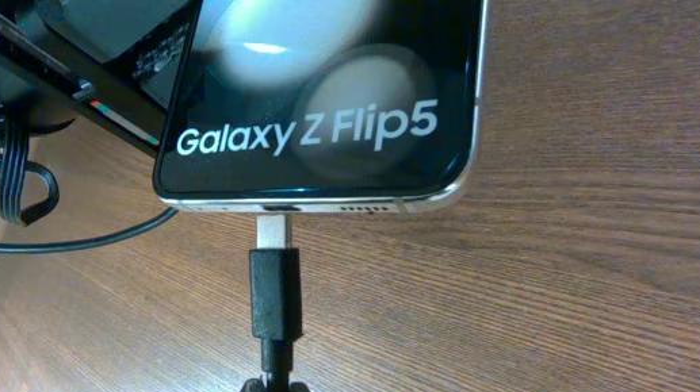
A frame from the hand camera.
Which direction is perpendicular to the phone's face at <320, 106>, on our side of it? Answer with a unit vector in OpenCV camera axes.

[-0.31, -0.33, -0.89]

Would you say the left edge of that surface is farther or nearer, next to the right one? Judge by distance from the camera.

Farther.

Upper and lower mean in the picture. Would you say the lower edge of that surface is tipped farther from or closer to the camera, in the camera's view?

Closer.

